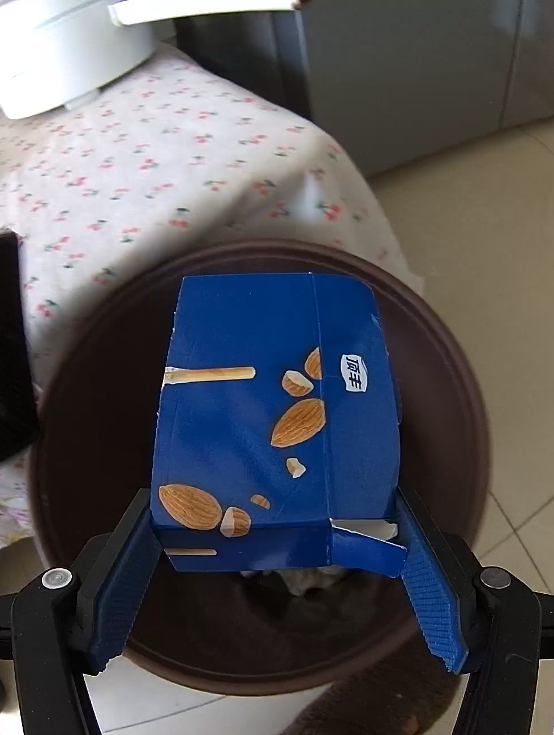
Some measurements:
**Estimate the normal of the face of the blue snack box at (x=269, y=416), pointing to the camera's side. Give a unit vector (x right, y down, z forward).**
(0.01, -0.47, -0.88)

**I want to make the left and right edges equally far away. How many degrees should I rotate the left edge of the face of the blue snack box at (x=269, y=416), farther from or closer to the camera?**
turn it 1° closer to the camera

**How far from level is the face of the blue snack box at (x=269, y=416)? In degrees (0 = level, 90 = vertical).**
6°

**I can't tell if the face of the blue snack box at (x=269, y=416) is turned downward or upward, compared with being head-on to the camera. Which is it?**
upward

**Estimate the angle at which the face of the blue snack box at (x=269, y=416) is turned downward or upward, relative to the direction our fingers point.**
42° upward

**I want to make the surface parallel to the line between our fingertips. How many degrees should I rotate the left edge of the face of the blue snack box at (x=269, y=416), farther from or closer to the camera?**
turn it 1° closer to the camera

